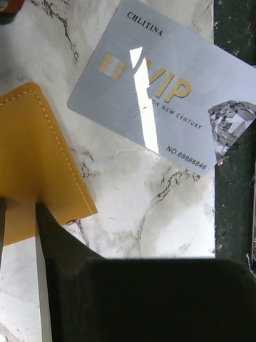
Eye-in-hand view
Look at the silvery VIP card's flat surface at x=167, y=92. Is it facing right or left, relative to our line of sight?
Right.
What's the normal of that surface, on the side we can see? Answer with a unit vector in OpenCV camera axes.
(0.22, 0.42, -0.88)
